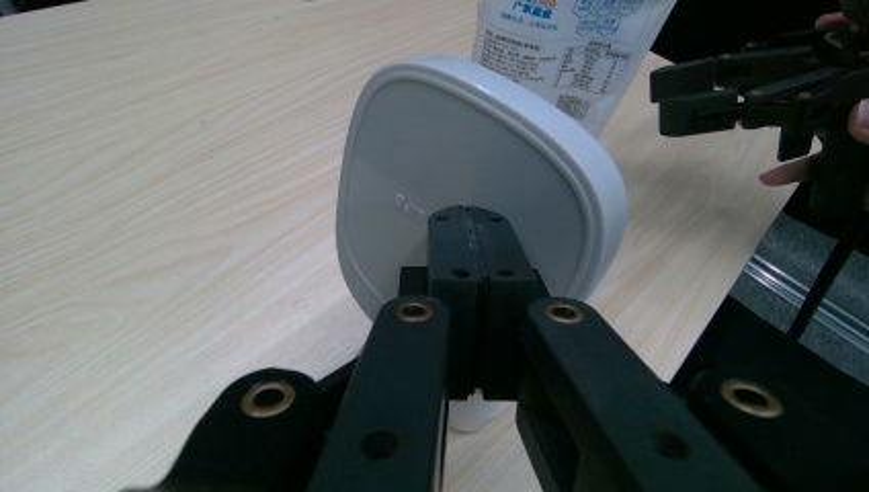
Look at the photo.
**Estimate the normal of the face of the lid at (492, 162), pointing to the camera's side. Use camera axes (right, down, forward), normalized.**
[-0.43, 0.43, -0.79]

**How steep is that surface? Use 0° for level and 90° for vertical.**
73 degrees

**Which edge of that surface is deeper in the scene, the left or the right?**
Left

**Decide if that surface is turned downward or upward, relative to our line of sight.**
Down

